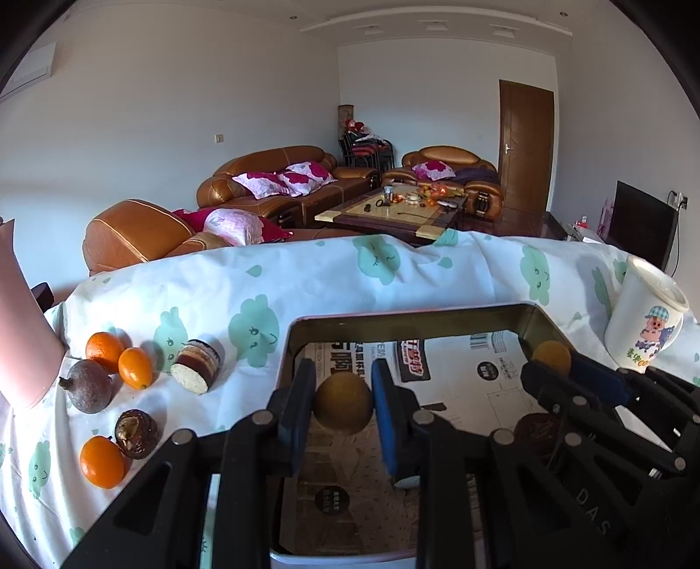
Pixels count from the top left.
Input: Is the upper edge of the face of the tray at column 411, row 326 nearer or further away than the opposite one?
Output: Nearer
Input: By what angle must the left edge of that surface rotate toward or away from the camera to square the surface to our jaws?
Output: Turn it 2 degrees away from the camera
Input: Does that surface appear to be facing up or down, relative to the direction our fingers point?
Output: Down
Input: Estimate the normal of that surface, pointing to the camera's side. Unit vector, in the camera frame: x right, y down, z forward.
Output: (0.07, 0.61, -0.79)
